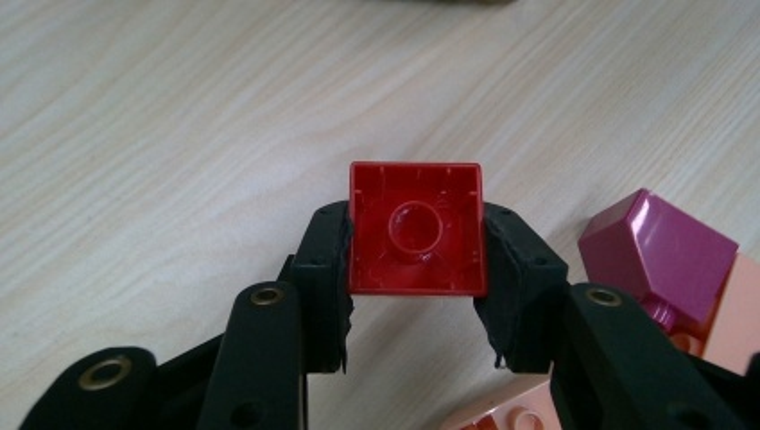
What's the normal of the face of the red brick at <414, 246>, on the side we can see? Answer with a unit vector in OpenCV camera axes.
(0.01, -0.29, -0.96)

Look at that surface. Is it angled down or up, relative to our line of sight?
Up.

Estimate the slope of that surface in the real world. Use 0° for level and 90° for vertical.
2 deg.

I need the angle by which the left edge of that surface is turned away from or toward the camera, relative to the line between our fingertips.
0 deg.

